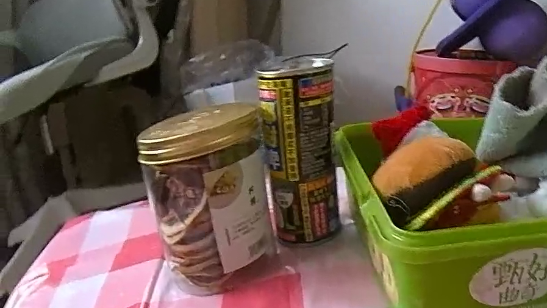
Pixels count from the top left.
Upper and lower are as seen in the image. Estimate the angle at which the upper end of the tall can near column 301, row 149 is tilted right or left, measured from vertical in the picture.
left by 5°
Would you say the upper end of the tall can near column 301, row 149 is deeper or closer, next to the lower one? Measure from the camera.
closer
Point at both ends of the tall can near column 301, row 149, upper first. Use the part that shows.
column 296, row 56 and column 311, row 243
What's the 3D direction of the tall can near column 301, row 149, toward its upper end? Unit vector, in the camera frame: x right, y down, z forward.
x=-0.14, y=-0.94, z=-0.30
